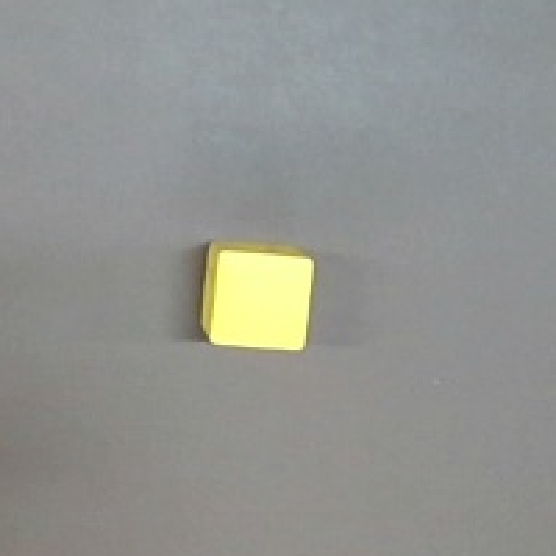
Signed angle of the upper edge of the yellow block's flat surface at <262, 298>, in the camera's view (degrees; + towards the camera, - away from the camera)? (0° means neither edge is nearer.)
7
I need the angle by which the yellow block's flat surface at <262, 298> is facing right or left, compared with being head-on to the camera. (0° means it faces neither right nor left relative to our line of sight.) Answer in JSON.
{"direction": "right", "degrees": 4}
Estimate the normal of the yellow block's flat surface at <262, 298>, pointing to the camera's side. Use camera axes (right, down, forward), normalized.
[0.07, 0.11, -0.99]
